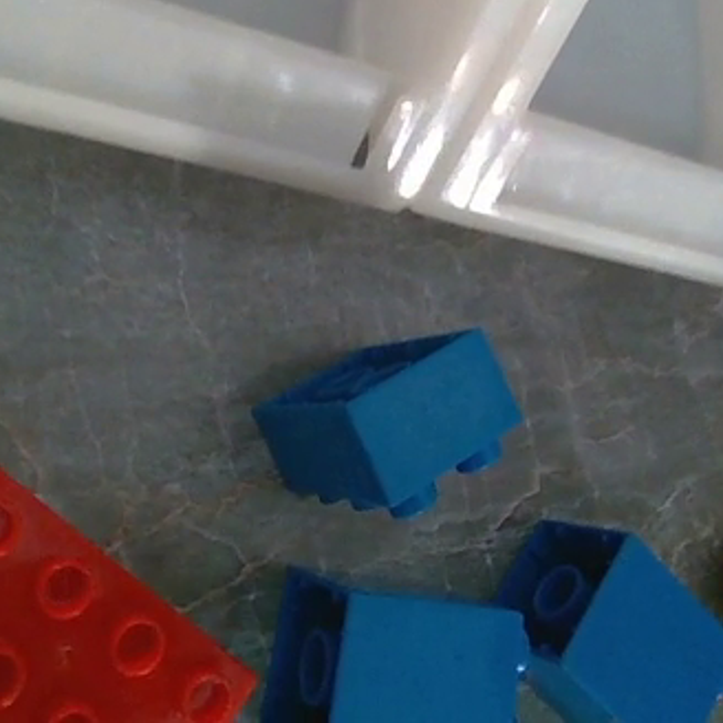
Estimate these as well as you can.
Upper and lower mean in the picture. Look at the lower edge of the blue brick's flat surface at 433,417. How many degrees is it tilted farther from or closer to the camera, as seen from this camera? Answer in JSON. {"direction": "closer", "degrees": 1}
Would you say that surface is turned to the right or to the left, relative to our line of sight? right
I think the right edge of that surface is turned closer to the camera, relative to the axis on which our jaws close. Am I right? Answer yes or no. no
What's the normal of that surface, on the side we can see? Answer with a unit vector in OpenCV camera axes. x=0.43, y=-0.07, z=-0.90
